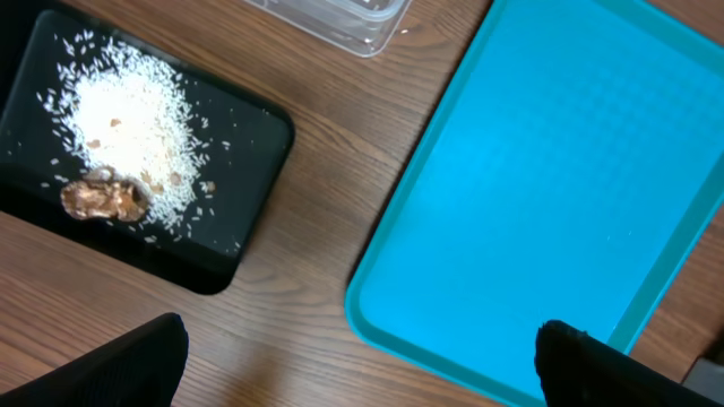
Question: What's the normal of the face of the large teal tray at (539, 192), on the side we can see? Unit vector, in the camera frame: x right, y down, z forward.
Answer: (0.04, 0.14, -0.99)

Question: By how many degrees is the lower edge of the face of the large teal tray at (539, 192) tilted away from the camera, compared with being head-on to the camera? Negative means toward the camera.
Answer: 8

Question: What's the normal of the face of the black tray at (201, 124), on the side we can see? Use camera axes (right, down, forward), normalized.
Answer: (0.06, 0.15, -0.99)

